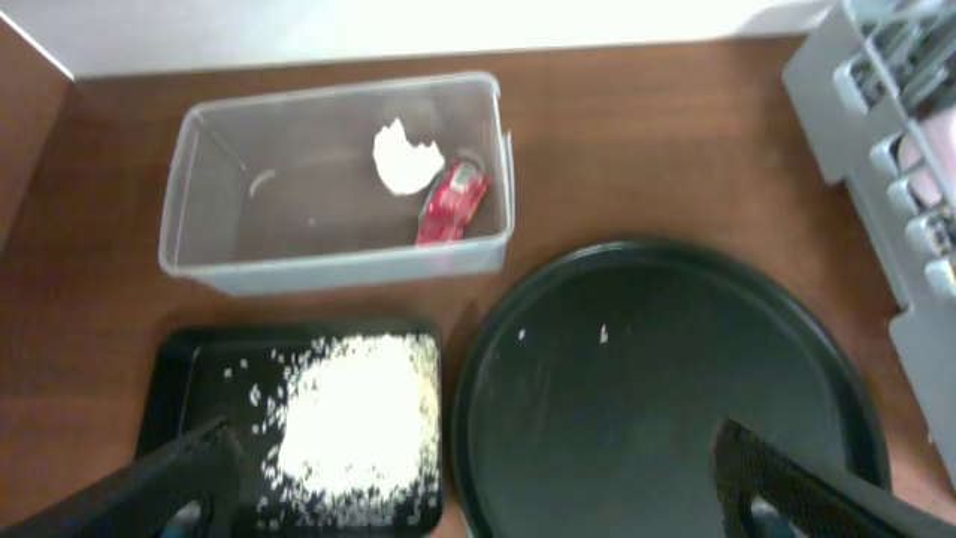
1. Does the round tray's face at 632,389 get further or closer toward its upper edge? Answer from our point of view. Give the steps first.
Normal (right, down, forward): [-0.06, -0.37, -0.93]
Result: further
